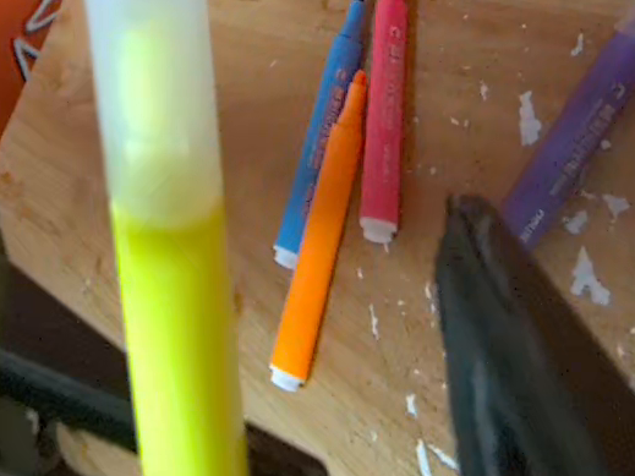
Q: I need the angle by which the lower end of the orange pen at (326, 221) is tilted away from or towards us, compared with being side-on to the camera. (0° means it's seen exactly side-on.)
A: 1 degree towards
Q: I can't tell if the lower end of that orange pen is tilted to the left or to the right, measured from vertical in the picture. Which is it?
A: Left
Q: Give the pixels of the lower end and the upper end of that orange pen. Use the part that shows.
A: (284, 389) and (363, 73)
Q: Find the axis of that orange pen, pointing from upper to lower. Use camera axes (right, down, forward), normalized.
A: (-0.31, 0.95, -0.01)
